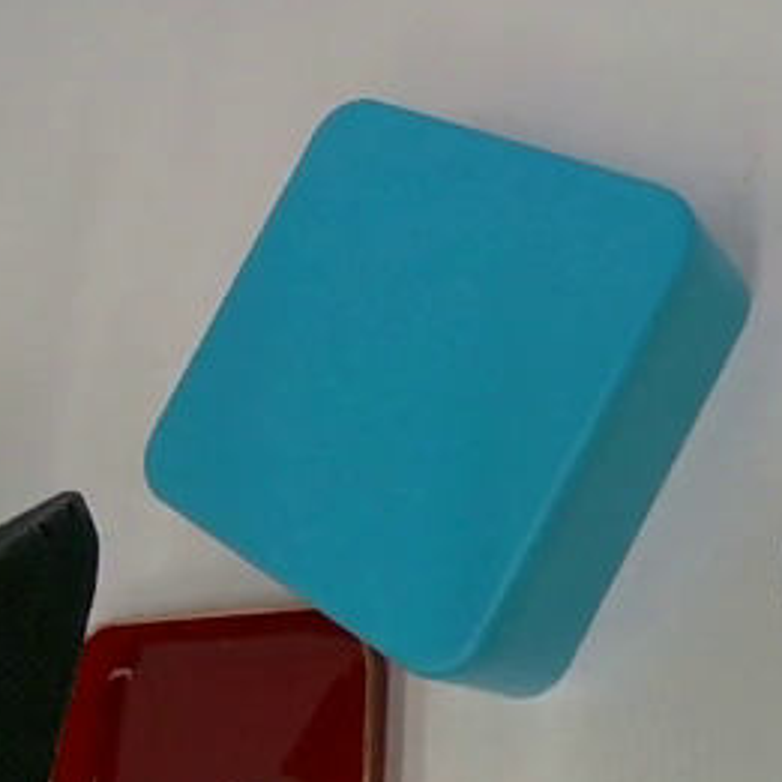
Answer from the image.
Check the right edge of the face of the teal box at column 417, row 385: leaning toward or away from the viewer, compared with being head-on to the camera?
Toward the viewer.

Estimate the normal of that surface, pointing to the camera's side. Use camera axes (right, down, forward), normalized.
(-0.54, -0.32, -0.78)

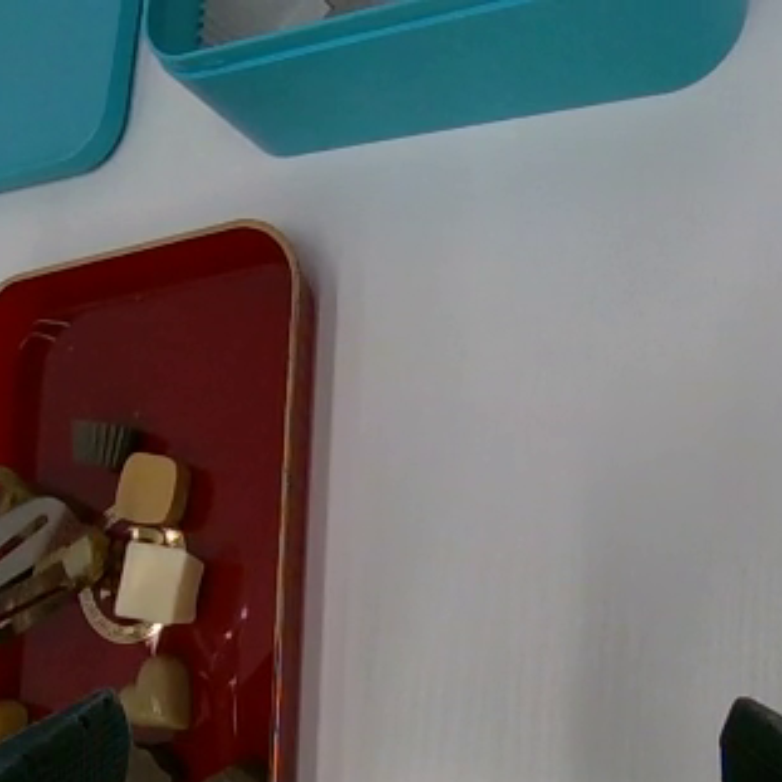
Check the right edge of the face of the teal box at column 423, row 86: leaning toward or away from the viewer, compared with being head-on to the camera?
Toward the viewer.

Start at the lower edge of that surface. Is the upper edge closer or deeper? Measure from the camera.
Closer.

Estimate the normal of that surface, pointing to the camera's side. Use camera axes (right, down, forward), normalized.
(-0.12, 0.96, -0.26)

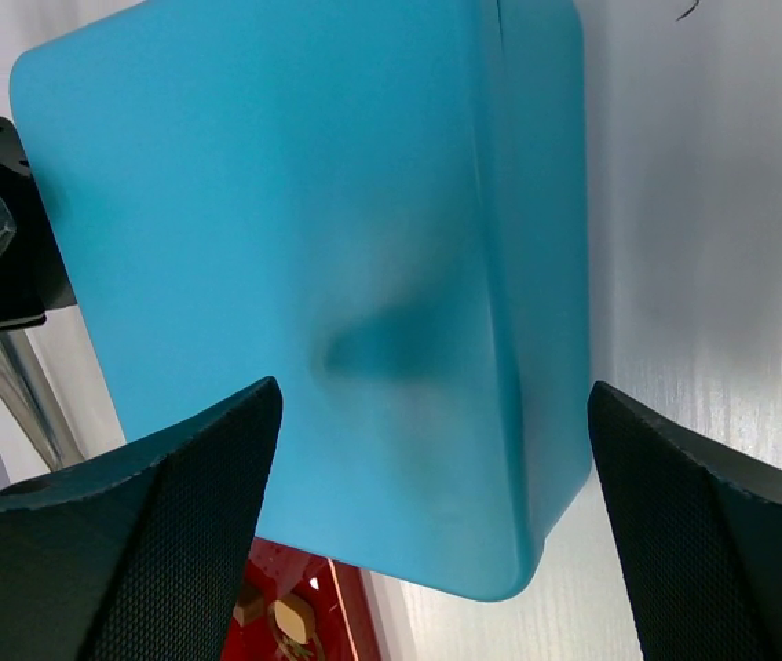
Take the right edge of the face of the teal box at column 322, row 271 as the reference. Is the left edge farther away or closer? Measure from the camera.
Farther away.

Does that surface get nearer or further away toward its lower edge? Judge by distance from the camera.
Further away.

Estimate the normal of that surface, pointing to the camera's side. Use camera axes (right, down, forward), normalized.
(-0.55, 0.28, -0.79)

